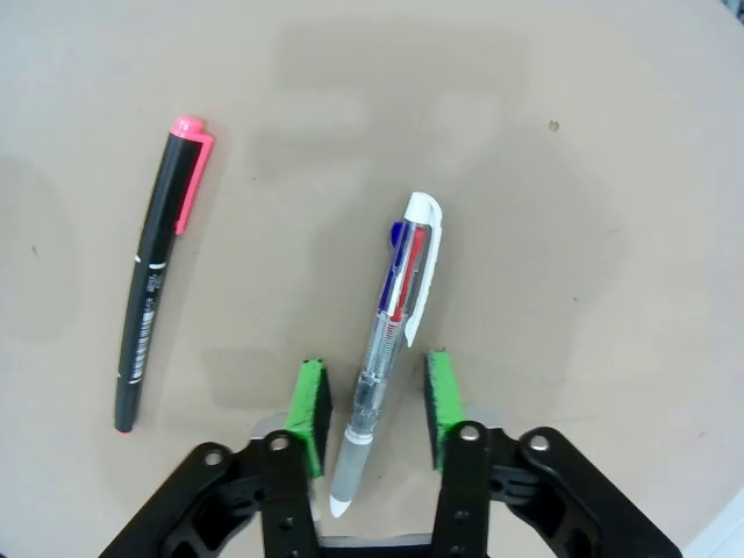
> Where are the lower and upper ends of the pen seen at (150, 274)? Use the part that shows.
(124, 432) and (197, 120)
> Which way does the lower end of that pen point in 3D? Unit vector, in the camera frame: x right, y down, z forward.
x=-0.42, y=0.85, z=0.30
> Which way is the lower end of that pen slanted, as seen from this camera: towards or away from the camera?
away
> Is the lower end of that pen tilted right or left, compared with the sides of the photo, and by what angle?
left by 13°
